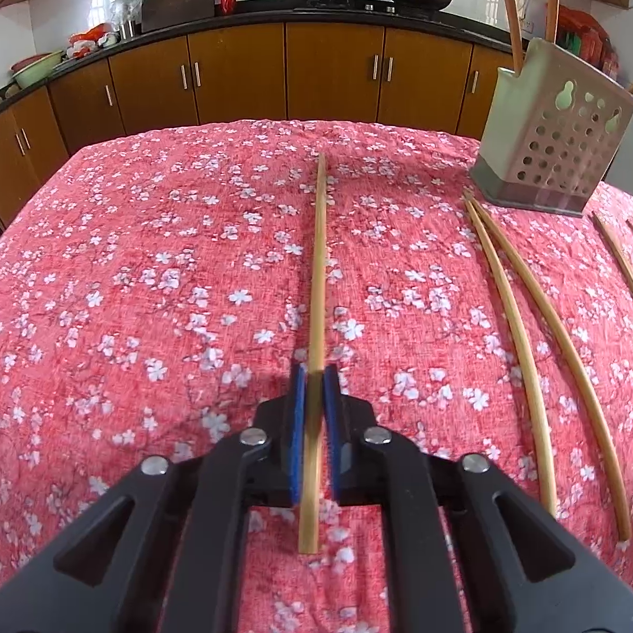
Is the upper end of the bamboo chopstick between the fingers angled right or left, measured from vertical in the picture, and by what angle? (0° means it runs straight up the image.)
right by 2°
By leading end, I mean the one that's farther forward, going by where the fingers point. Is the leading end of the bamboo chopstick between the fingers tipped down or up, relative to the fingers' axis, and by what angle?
up by 36°
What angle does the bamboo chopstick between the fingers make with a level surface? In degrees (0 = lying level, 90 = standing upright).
0°
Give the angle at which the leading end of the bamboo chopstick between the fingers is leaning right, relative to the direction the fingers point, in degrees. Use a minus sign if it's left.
3
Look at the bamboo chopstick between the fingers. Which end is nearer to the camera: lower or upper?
the lower end
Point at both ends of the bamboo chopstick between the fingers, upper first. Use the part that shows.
(322, 152) and (309, 553)
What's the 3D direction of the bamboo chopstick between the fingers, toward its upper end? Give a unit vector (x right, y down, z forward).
(0.03, -0.82, 0.57)
